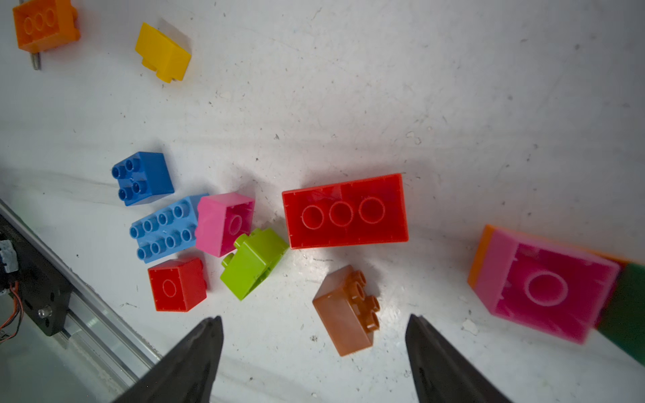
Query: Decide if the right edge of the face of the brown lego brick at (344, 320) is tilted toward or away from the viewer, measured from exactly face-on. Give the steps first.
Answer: Normal (right, down, forward): [-0.25, 0.12, -0.96]
Result: Toward
